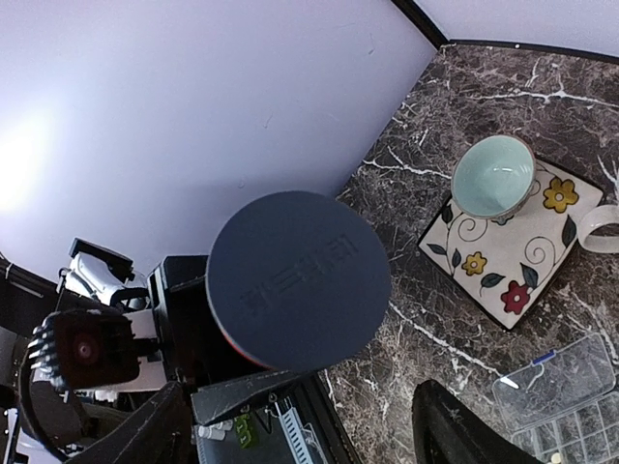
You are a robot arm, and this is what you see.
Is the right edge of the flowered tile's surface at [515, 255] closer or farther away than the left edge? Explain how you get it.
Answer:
Normal (right, down, forward): [-0.75, -0.42, -0.51]
Result: Closer.
